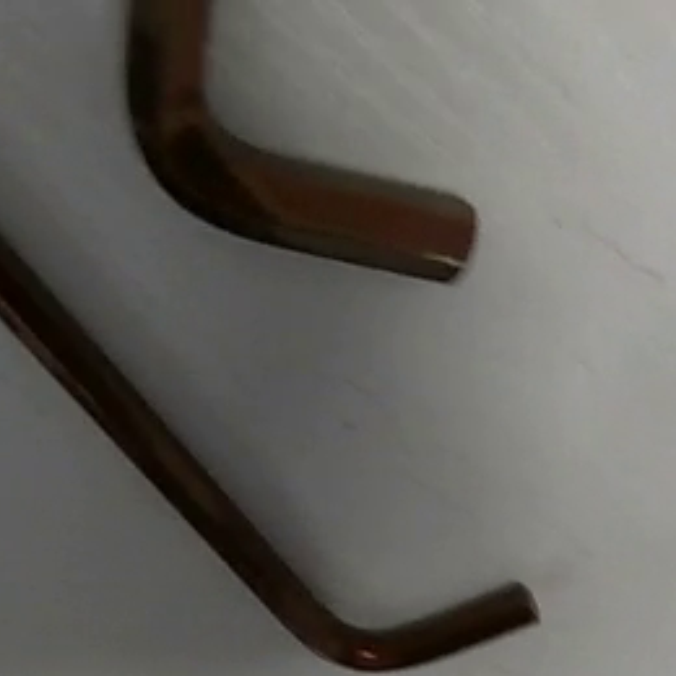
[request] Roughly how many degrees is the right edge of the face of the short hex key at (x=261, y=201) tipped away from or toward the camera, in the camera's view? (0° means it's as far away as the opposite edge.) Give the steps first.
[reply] Normal (right, down, forward): (0.11, 0.49, -0.86)
Result: 4° away
